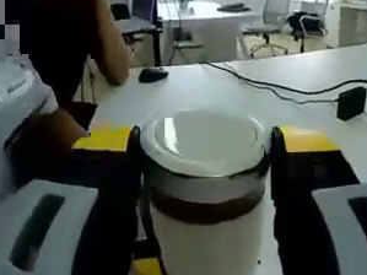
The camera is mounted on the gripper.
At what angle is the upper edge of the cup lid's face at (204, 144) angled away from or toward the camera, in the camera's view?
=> Away from the camera by 52°
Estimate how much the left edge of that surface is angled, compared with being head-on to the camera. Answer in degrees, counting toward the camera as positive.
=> 2
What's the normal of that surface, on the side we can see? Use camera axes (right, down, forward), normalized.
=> x=-0.01, y=-0.80, z=-0.59
